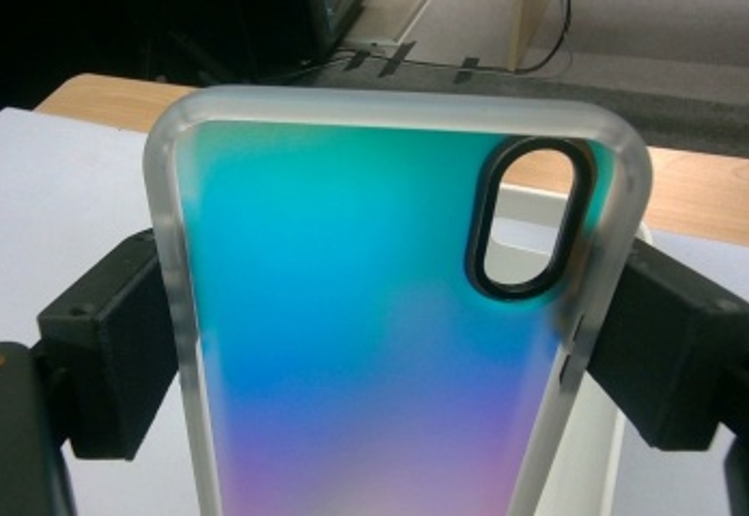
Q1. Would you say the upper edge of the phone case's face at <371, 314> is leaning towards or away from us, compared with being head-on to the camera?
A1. towards

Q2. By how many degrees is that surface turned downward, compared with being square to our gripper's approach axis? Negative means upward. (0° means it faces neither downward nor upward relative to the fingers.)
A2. 7

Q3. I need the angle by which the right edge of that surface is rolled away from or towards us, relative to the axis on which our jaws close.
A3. towards by 2°

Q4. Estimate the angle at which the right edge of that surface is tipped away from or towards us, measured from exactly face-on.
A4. away by 2°

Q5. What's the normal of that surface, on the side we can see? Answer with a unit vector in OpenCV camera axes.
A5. x=0.03, y=0.42, z=-0.91

